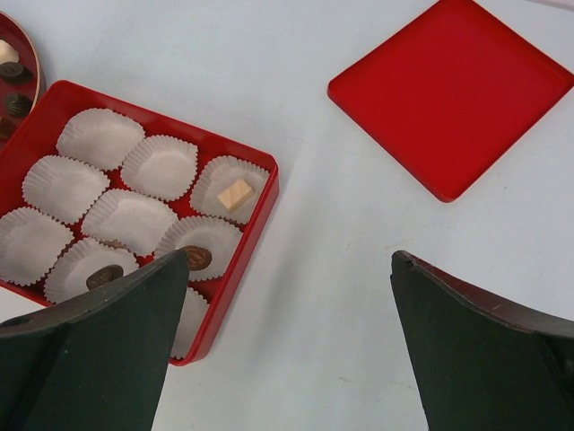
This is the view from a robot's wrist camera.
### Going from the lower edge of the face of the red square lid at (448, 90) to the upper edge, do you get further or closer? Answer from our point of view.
further

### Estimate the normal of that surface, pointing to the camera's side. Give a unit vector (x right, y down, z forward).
(-0.01, -0.32, -0.95)

